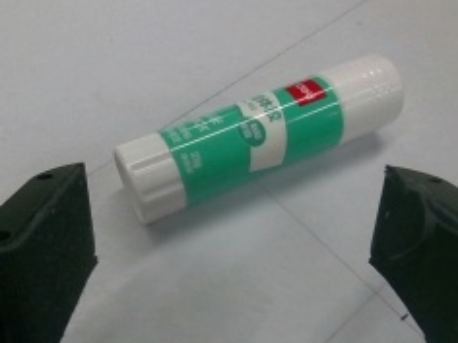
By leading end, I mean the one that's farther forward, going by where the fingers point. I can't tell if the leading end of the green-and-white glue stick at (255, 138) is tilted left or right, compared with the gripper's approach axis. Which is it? right
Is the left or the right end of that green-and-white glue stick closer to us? the left end
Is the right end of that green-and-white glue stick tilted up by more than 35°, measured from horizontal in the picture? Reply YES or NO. NO
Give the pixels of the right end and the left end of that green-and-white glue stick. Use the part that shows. (401, 81) and (126, 189)
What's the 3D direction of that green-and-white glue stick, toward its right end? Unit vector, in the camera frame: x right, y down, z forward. [0.89, -0.35, 0.30]
